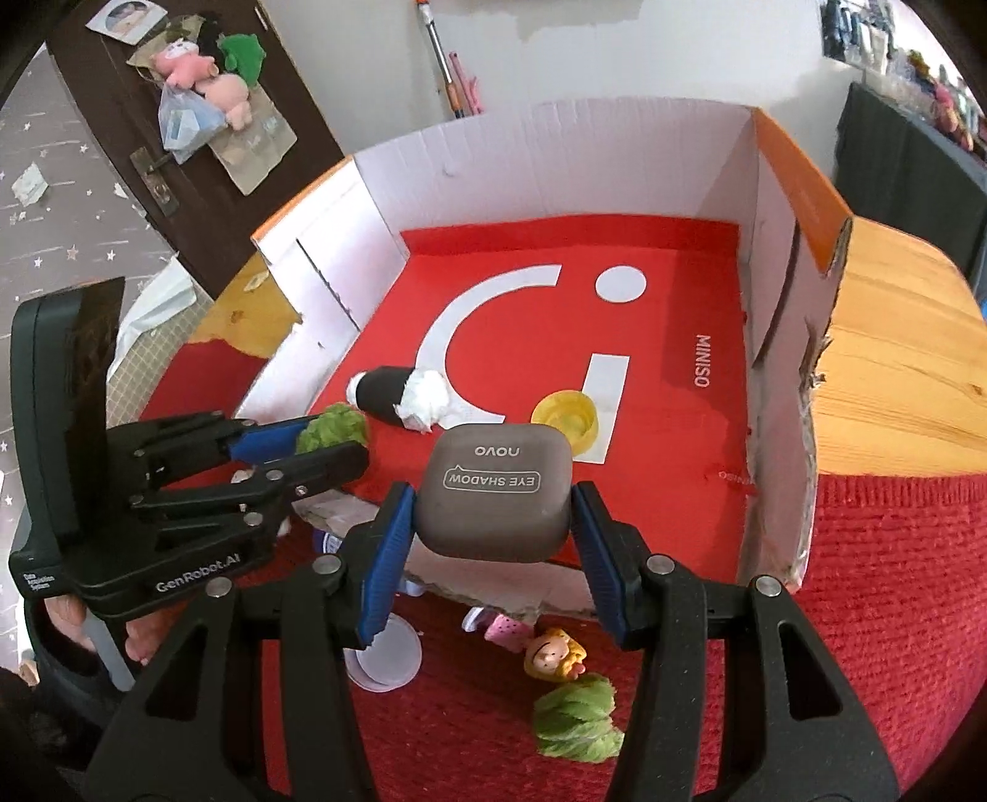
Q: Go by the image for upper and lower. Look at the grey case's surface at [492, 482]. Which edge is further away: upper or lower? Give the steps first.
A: Normal (right, down, forward): [-0.15, -0.68, -0.72]
Result: Upper.
